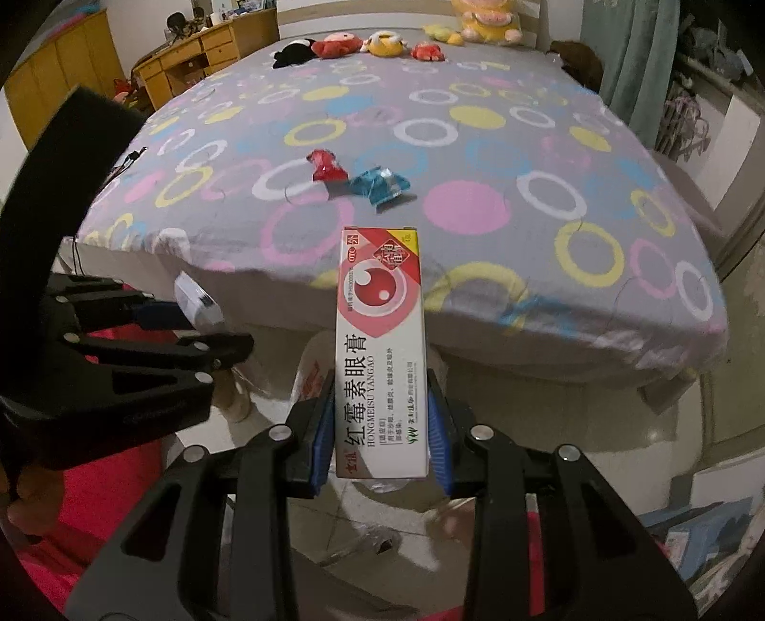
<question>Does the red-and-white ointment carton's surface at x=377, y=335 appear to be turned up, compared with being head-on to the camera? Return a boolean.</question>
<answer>true</answer>
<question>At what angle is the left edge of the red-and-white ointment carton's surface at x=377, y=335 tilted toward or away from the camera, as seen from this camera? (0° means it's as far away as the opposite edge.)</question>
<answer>toward by 1 deg</answer>
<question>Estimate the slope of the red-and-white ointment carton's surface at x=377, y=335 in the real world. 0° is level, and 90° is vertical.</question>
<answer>12 deg</answer>
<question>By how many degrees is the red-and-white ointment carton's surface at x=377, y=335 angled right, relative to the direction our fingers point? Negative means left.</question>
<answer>2</answer>
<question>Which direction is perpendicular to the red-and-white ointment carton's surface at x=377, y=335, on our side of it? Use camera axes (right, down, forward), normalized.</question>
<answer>(0.03, -0.32, -0.95)</answer>
